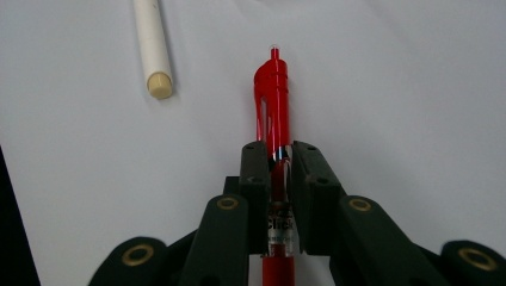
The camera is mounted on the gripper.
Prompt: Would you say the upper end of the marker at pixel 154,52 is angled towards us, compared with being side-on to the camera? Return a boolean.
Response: false

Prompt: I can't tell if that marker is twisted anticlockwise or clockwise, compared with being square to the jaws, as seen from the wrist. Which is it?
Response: anticlockwise

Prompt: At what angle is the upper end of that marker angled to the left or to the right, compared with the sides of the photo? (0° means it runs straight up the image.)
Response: to the left by 10°

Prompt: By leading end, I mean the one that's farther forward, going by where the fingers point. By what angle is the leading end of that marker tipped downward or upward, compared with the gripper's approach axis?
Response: upward by 48°

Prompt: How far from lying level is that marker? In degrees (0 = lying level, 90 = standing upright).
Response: 4°

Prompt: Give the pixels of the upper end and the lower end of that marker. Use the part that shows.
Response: 145,0 and 162,98

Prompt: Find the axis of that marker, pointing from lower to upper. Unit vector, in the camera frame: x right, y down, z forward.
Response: [-0.28, -0.88, 0.38]

